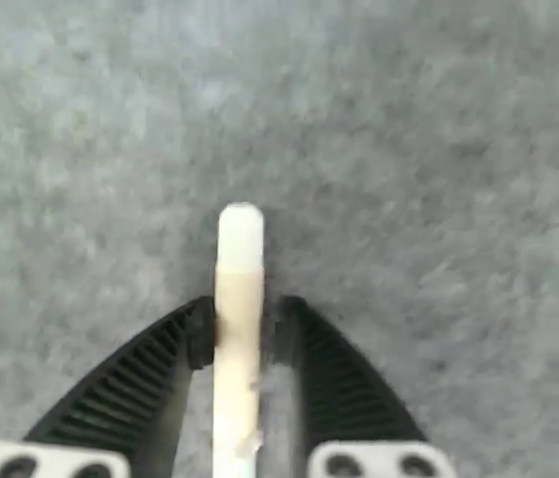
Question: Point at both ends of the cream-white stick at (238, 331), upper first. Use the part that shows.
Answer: (242, 203) and (233, 477)

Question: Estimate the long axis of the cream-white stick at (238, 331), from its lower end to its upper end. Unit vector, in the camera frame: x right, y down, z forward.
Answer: (0.05, -0.98, -0.21)

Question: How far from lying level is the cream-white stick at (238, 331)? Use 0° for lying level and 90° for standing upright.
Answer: 1 degree

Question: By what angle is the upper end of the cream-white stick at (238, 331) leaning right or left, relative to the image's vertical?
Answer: right by 2 degrees

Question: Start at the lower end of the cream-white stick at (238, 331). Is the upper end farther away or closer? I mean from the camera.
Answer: closer

